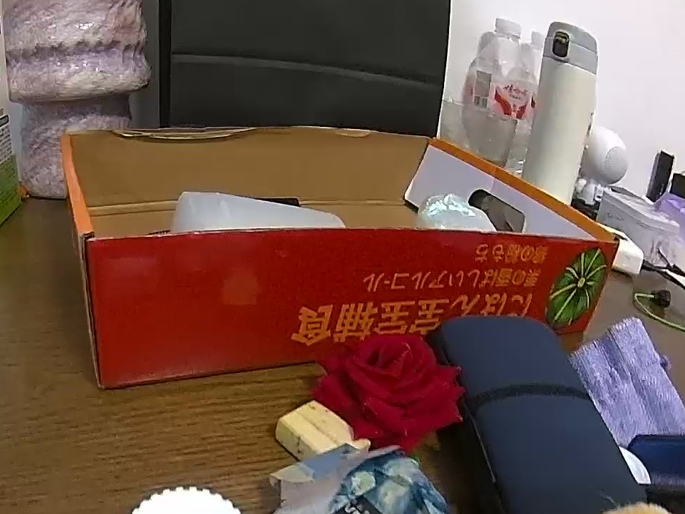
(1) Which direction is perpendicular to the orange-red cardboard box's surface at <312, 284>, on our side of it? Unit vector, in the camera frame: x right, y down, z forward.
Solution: x=0.45, y=0.48, z=-0.76
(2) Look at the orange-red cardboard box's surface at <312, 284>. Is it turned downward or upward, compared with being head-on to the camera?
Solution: Downward
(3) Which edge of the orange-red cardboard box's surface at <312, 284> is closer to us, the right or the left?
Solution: The left edge
